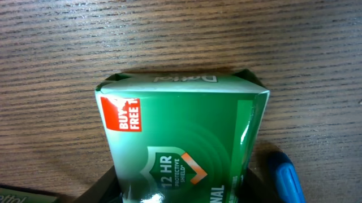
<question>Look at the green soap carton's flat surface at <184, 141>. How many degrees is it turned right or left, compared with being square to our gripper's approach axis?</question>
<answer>2 deg left.</answer>
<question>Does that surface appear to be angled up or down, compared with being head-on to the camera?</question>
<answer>Down.</answer>
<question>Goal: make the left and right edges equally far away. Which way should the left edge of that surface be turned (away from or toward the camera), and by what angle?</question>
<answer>Turn it 1 deg toward the camera.</answer>
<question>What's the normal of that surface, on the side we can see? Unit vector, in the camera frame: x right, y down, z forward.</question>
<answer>x=-0.03, y=0.37, z=-0.93</answer>
